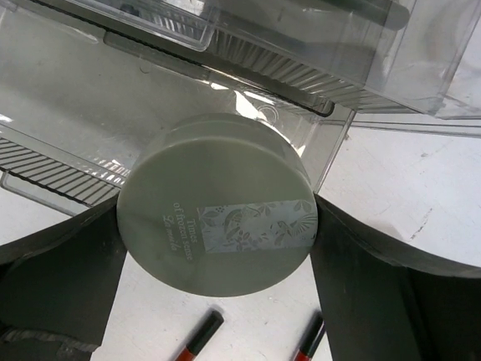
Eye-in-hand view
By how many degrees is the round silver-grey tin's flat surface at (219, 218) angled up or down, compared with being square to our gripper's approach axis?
26° up
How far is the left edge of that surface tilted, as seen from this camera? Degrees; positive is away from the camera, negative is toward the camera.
3
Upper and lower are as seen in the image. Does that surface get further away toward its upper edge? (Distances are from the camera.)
No
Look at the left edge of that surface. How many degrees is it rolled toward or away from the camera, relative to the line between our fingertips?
1° away
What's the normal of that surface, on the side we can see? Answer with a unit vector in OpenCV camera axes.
(0.01, 0.47, -0.88)
